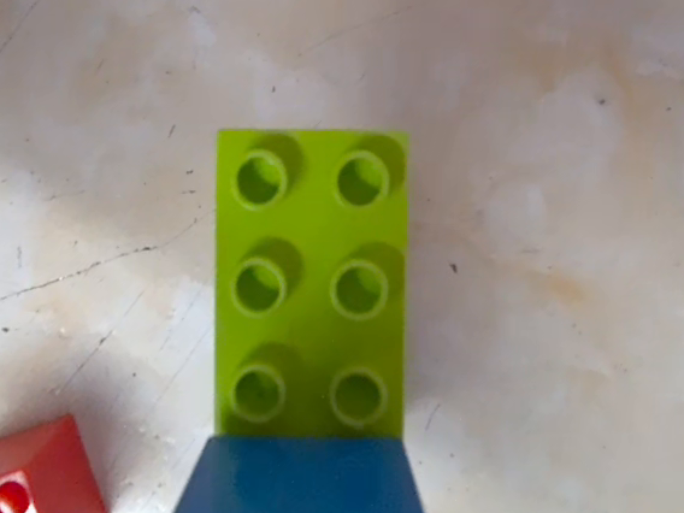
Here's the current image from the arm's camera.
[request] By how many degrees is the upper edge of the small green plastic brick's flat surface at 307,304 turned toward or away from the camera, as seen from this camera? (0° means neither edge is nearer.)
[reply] Toward by 7°.
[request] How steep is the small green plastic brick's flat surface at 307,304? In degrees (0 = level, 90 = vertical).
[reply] 4°.
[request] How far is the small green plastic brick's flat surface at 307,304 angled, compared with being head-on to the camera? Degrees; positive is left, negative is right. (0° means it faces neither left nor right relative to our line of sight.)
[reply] 0
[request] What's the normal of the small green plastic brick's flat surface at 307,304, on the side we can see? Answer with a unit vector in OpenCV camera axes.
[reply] x=0.05, y=0.06, z=-1.00
